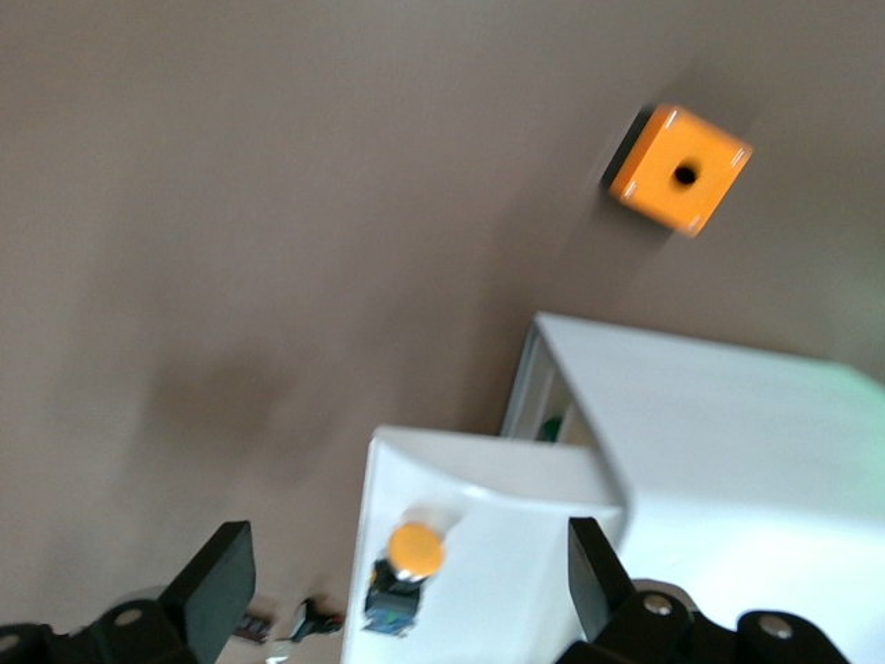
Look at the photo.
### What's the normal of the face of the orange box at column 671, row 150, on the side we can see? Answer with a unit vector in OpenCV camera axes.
[0.00, 0.40, -0.92]

